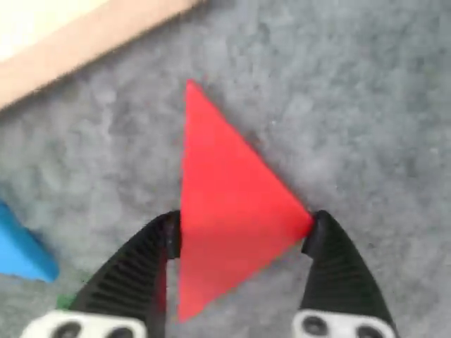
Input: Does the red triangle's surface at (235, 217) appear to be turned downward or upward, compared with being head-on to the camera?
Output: downward
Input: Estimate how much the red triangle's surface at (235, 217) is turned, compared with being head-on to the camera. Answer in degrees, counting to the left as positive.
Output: -6
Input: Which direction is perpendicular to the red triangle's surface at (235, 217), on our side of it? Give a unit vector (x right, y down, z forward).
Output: x=0.06, y=0.46, z=-0.89
